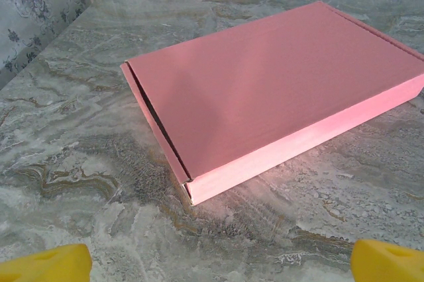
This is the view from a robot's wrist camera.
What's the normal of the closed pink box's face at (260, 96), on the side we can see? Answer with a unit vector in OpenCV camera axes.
x=-0.06, y=-0.65, z=-0.76
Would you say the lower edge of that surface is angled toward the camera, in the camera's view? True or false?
true
